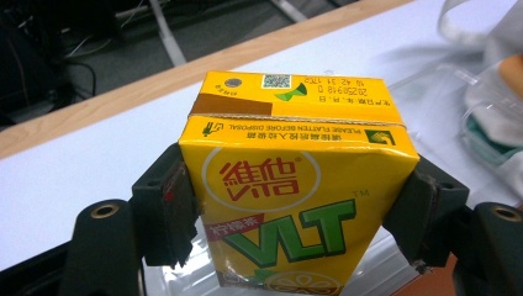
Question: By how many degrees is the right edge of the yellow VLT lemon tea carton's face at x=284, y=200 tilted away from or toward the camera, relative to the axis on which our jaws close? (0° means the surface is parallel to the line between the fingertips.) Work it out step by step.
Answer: Normal (right, down, forward): [-0.06, 0.64, -0.77]
Line between the fingertips: [1.00, 0.00, 0.00]
Result: toward by 4°

